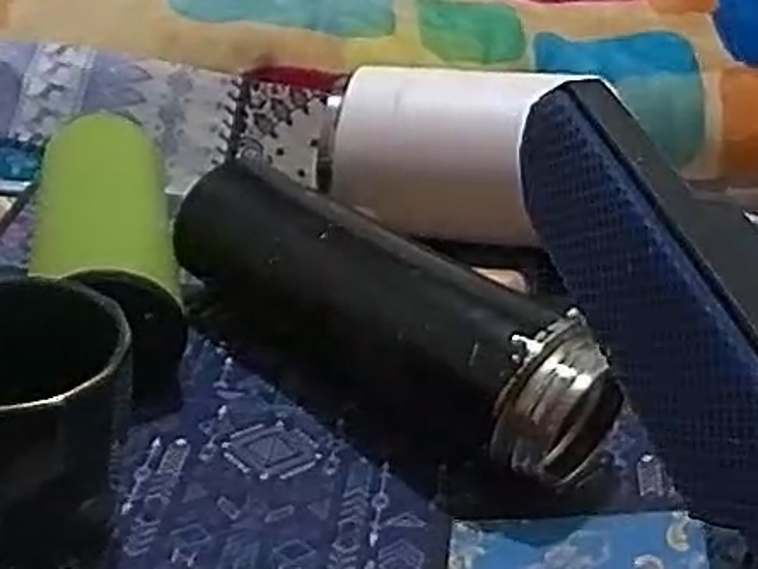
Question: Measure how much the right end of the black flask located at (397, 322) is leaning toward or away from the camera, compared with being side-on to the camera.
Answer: Toward by 35°.

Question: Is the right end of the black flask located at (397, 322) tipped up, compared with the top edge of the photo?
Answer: No.

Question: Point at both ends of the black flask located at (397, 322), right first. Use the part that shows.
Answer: (604, 447) and (193, 186)

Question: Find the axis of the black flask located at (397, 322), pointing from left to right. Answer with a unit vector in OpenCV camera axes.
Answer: (0.69, 0.45, -0.57)

